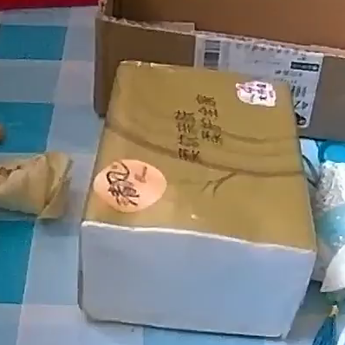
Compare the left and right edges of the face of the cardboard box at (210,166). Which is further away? Right
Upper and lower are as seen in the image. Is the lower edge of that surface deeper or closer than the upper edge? Closer
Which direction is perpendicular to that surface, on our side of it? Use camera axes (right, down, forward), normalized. (0.11, -0.76, -0.64)
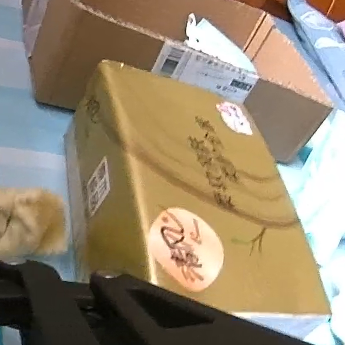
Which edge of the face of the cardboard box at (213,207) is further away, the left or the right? Right
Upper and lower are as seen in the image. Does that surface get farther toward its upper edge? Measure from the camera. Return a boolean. True
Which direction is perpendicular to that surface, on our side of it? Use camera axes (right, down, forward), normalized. (0.51, -0.64, -0.58)
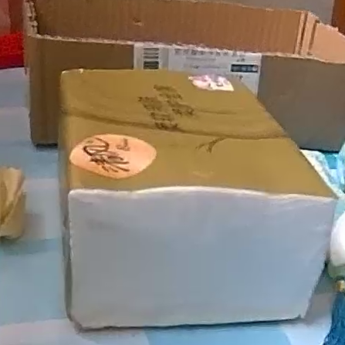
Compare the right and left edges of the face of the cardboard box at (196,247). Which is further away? Right
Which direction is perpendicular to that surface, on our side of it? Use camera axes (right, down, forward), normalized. (0.20, 0.42, -0.88)
